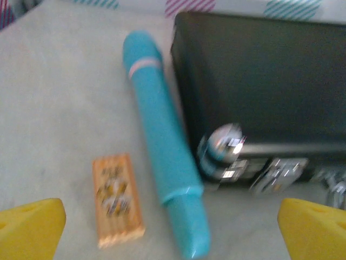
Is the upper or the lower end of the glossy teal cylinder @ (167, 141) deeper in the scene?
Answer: upper
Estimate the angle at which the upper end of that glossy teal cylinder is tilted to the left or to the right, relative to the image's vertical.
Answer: left by 16 degrees
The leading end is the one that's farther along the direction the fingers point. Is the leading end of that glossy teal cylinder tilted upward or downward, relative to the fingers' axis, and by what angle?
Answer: up by 29 degrees
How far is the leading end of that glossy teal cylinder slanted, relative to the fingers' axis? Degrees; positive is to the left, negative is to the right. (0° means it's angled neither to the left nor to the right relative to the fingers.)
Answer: 16
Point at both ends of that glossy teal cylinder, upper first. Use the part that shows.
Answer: (135, 31) and (200, 256)
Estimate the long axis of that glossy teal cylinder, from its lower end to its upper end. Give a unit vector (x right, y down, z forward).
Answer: (-0.25, -0.79, 0.56)
